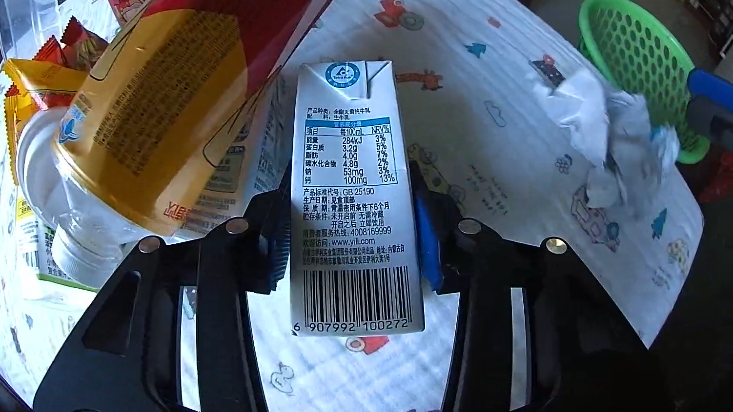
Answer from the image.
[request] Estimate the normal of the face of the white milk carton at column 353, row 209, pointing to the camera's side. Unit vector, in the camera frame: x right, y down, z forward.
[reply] x=0.02, y=-0.27, z=-0.96
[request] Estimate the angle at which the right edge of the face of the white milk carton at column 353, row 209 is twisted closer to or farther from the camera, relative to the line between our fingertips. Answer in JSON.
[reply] {"direction": "closer", "degrees": 2}
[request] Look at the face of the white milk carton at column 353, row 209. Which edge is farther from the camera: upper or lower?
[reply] upper
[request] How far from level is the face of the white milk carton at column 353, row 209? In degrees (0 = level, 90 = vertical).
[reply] 1 deg
